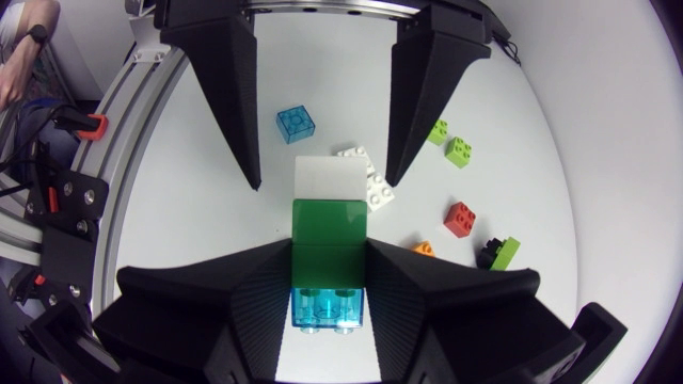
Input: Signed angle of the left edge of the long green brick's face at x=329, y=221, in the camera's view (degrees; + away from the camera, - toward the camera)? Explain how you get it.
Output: Normal (right, down, forward): x=0.07, y=-0.13, z=-0.99
Result: -1
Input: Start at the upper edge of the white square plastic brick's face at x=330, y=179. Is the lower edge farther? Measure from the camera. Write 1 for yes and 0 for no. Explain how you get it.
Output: Normal (right, down, forward): x=0.07, y=-0.12, z=-0.99
Result: 0
